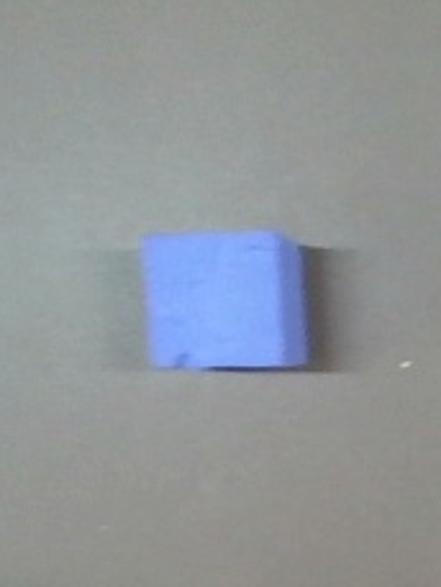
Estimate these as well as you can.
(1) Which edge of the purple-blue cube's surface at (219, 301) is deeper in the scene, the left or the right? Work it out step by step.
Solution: Normal (right, down, forward): (-0.26, -0.01, -0.96)
Result: The left edge.
